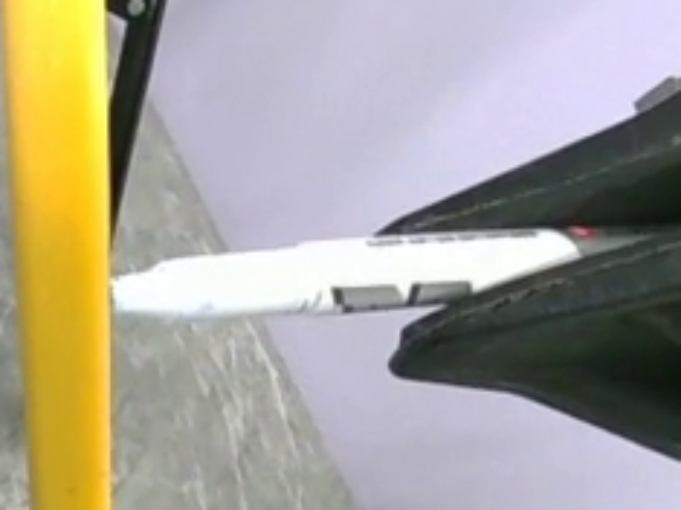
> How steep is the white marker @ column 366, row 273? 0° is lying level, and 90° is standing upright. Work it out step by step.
Ends: right column 641, row 242; left column 112, row 303
Axis, left to right (right, down, forward): x=0.83, y=-0.07, z=0.55
Up: x=0.86, y=-0.47, z=-0.22
Result: 39 degrees
